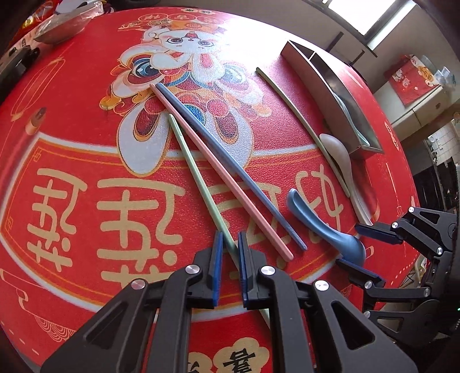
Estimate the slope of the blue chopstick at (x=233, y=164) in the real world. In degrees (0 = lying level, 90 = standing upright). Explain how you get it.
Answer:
Ends: upper (x=156, y=83); lower (x=306, y=249)
Axis, lower to upper (right, down, forward): x=-0.65, y=-0.75, z=0.08
Up: x=0.29, y=-0.34, z=-0.89
Result: 1°
